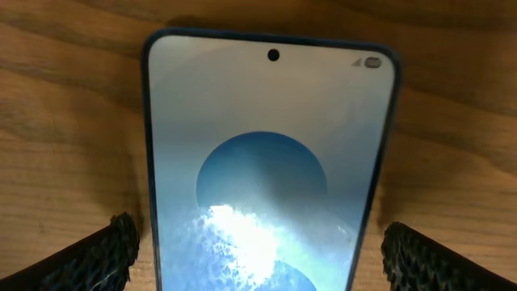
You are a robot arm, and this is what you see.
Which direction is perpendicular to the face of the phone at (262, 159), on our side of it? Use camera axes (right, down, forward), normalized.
x=0.04, y=0.29, z=-0.96
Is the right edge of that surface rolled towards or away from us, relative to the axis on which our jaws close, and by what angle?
away by 3°
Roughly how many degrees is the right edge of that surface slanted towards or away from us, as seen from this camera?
away by 3°
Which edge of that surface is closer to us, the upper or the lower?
upper
